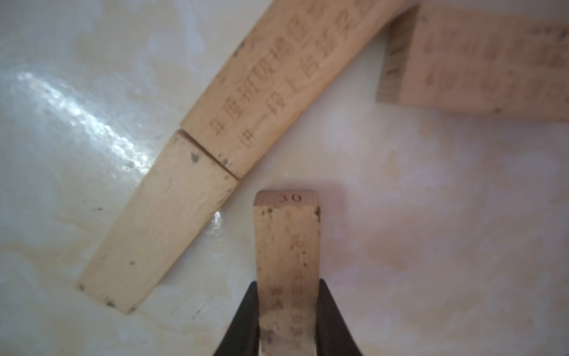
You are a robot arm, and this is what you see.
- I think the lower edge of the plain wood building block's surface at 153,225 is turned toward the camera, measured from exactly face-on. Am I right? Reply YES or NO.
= NO
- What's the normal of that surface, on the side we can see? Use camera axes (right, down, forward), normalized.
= x=0.05, y=0.34, z=-0.94
